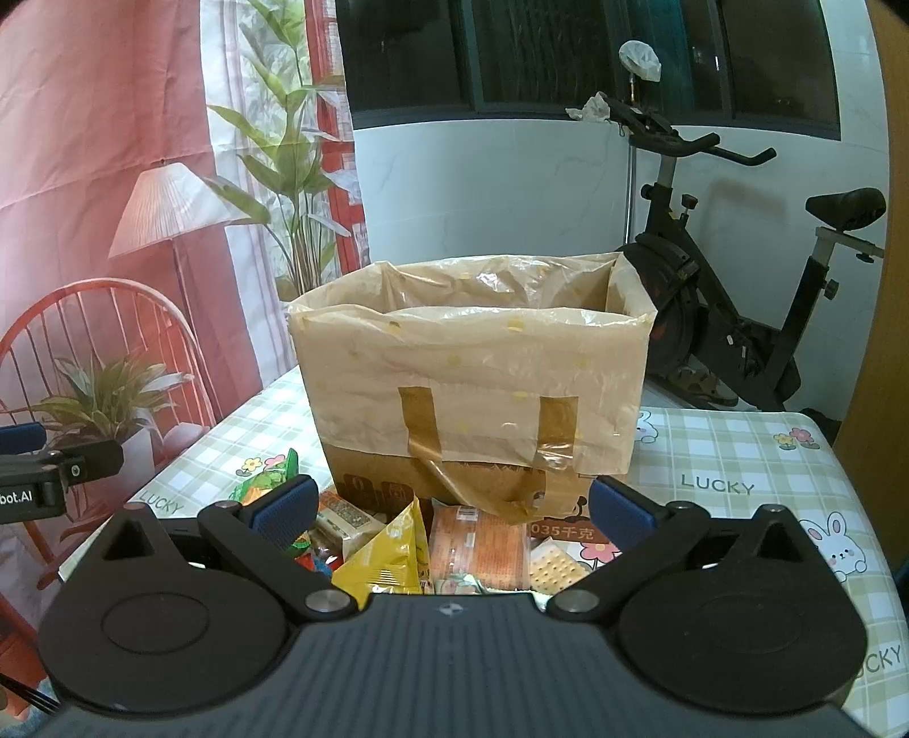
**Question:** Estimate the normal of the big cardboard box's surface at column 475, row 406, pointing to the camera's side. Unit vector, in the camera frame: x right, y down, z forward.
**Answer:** x=-0.29, y=0.47, z=-0.83

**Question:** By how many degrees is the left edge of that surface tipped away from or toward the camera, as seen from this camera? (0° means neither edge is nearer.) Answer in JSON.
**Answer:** {"direction": "away", "degrees": 17}

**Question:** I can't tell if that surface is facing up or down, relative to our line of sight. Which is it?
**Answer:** Down.

